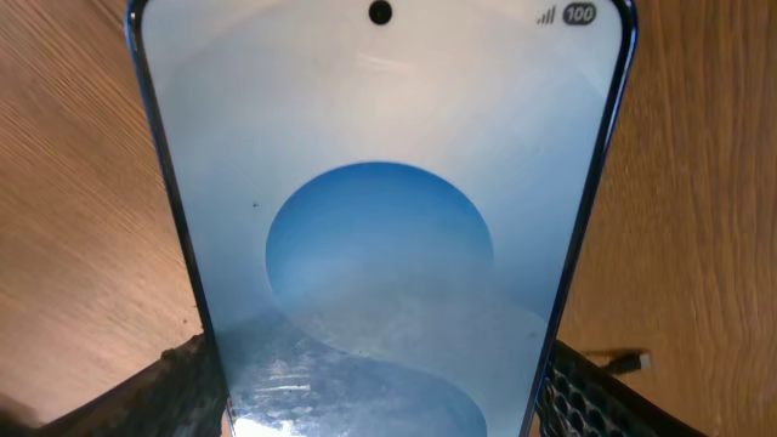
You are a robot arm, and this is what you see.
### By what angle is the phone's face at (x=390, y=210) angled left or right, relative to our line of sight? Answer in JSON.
{"direction": "left", "degrees": 2}

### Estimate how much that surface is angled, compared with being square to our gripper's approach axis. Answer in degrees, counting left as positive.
2

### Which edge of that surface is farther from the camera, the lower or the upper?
Lower.

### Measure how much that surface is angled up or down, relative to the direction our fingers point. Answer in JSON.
{"direction": "none", "degrees": 0}

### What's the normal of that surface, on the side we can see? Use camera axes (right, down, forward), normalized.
(-0.03, 0.44, -0.90)

